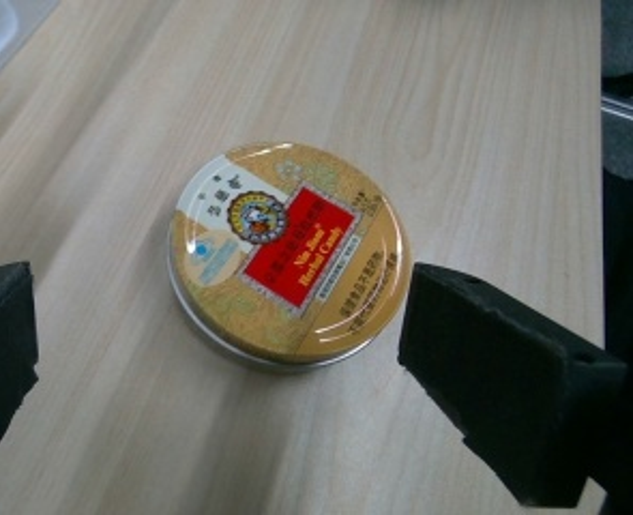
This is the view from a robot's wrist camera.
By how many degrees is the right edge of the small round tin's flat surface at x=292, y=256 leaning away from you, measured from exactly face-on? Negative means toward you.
18

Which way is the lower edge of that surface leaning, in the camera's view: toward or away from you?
toward me

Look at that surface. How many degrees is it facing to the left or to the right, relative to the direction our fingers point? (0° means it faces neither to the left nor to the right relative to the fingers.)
to the right by 5°

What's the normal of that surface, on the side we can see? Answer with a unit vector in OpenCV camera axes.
x=0.31, y=-0.43, z=-0.85

